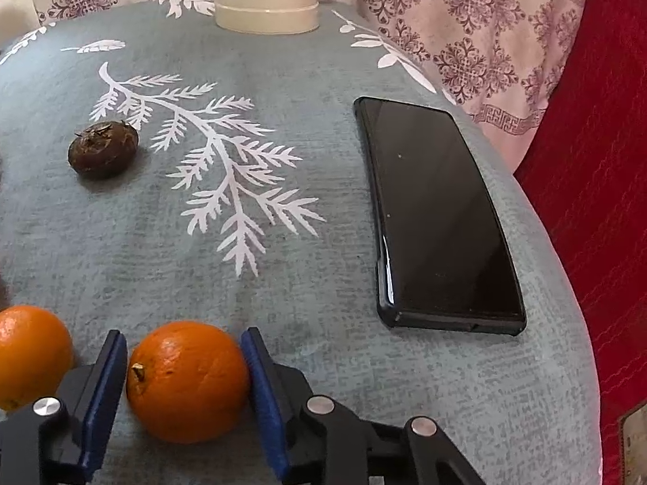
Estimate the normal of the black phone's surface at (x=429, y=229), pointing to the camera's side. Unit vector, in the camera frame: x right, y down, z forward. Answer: x=0.15, y=-0.62, z=-0.77
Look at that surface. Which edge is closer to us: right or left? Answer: left
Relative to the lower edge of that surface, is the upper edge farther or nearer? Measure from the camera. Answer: farther
